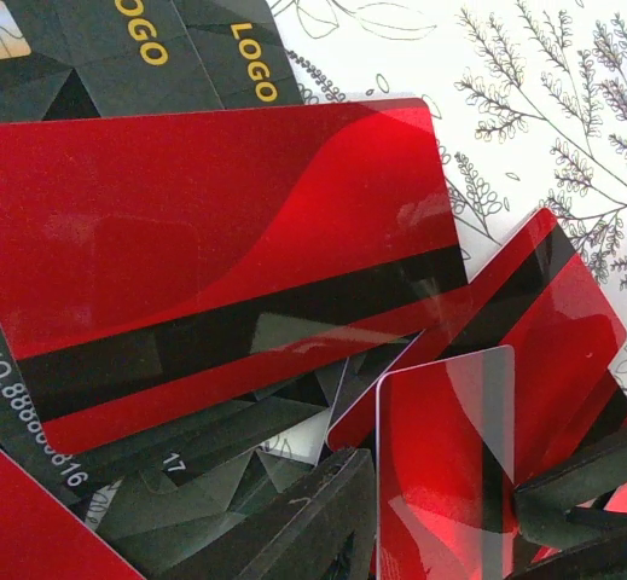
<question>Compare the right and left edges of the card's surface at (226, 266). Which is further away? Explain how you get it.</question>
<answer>Normal (right, down, forward): (0.28, 0.02, -0.96)
Result: the right edge</answer>
